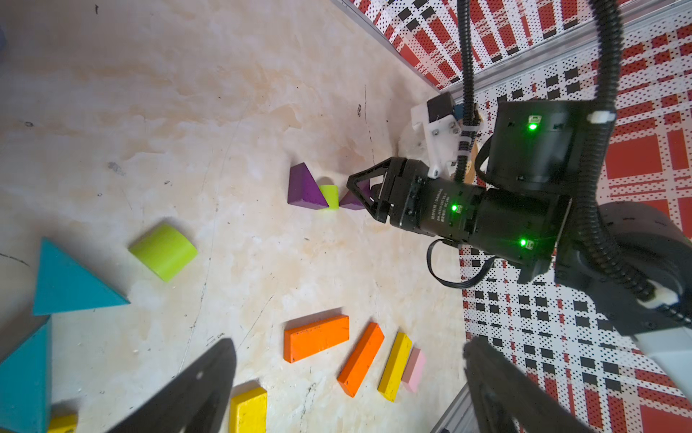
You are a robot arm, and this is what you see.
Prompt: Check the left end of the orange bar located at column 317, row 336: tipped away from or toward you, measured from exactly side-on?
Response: Toward.

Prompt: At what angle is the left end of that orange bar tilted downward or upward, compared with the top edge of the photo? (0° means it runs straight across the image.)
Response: 21 deg down.

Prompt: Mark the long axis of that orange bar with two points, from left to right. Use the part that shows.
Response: column 282, row 350 and column 350, row 324

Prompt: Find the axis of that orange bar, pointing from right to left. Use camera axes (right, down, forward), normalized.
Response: (-0.71, -0.04, -0.70)

